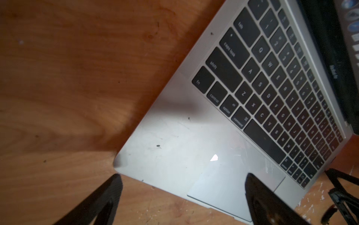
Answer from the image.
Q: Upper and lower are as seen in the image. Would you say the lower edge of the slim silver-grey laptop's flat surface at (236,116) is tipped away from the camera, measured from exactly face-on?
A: yes
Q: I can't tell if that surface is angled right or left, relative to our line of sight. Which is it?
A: right
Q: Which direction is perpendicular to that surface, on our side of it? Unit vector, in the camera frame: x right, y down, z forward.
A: [0.28, 0.29, -0.91]
